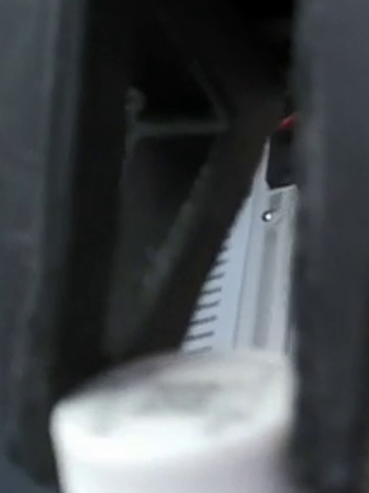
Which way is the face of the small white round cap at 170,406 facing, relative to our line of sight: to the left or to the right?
To the left
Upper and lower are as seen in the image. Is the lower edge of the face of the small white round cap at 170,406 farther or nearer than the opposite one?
Nearer
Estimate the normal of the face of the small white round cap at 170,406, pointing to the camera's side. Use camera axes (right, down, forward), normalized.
x=-0.19, y=-0.93, z=-0.30
